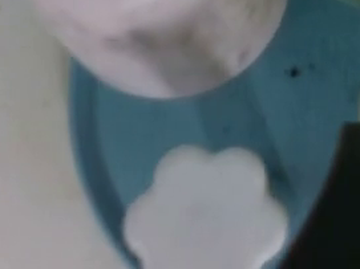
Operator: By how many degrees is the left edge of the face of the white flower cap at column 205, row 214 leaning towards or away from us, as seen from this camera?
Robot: 2 deg away
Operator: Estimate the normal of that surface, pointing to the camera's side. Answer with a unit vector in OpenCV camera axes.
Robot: [-0.07, -0.18, -0.98]
